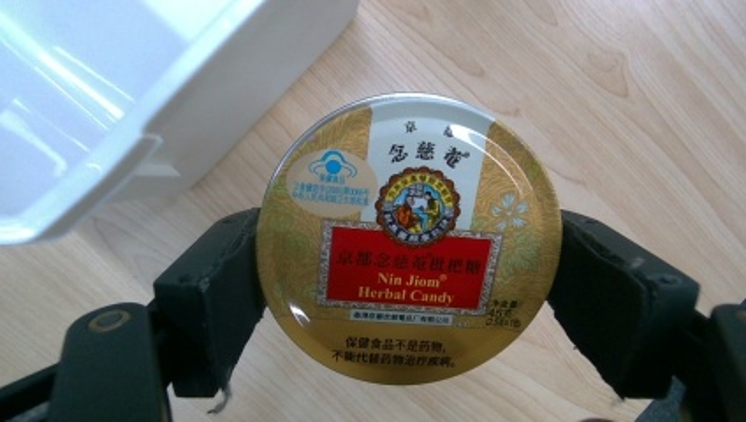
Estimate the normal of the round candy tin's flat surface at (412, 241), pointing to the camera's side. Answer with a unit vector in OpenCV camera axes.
[0.06, 0.25, -0.97]
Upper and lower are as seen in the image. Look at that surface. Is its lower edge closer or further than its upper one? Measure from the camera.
Further
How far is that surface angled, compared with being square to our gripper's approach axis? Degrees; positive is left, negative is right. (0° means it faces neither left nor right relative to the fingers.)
-3
